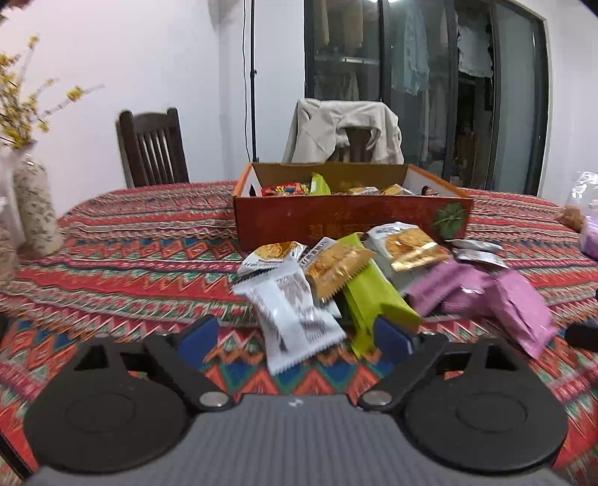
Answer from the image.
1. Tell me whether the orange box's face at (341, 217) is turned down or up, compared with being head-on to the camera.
Down
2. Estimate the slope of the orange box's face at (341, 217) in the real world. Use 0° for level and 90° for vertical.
87°
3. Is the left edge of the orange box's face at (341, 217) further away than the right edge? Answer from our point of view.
No
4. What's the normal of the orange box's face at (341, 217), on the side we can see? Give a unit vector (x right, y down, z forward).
x=0.08, y=0.49, z=-0.87
